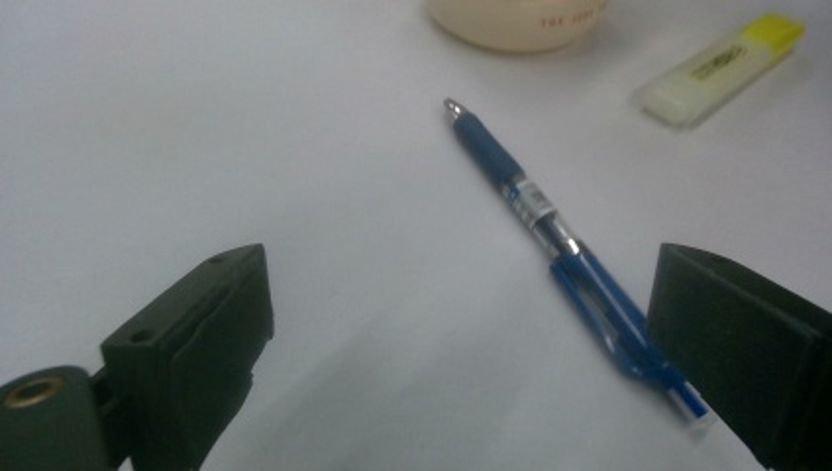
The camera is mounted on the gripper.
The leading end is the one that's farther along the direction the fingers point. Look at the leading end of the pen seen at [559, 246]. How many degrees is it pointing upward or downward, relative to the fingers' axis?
39 degrees upward
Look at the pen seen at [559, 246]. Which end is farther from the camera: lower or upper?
The upper end
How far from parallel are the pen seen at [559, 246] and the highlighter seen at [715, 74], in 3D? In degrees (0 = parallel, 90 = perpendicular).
77 degrees
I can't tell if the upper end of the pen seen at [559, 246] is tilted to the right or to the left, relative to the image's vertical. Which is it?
To the left
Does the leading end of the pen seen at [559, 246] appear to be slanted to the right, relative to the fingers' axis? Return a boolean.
False
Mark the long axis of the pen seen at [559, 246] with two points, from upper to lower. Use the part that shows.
[448, 99] and [692, 422]
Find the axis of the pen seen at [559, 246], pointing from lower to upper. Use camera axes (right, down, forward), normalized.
x=-0.41, y=-0.76, z=0.51
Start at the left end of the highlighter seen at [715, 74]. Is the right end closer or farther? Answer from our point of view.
Farther
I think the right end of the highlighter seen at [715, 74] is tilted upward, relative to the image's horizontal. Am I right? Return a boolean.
True
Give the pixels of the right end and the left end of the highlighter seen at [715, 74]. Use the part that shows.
[800, 21] and [648, 116]
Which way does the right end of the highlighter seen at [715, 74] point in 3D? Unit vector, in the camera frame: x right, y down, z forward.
x=0.80, y=-0.48, z=0.36
